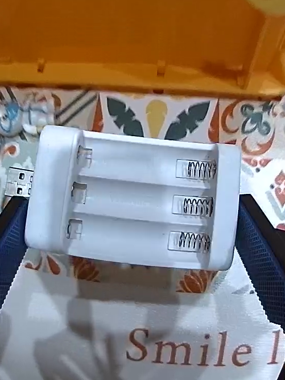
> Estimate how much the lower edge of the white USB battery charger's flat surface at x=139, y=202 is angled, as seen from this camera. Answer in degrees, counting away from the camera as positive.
-1
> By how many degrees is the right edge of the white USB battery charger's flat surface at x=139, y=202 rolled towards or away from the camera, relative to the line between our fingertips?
3 deg away
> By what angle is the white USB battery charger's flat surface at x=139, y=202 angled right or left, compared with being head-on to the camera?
5 deg right
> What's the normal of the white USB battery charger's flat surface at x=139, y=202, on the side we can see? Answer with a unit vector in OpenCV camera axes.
[0.10, -0.07, -0.99]
